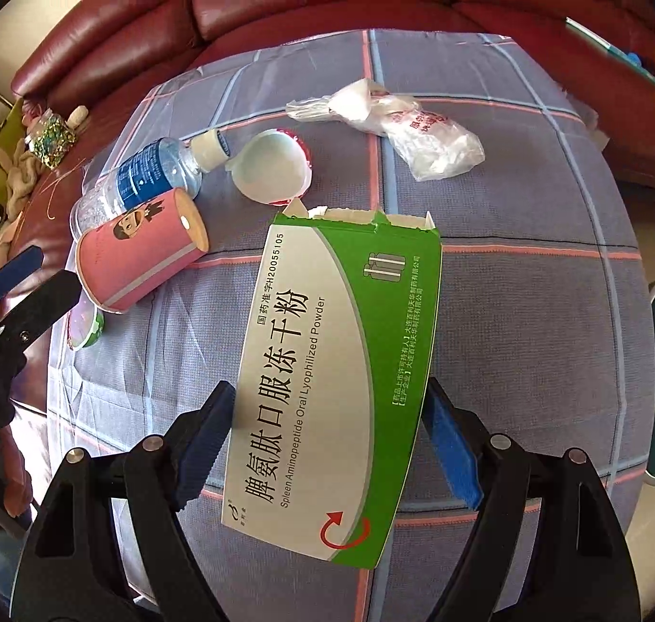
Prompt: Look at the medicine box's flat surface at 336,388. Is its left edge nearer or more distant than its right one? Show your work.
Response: Normal (right, down, forward): (-0.18, -0.17, -0.97)
Result: more distant

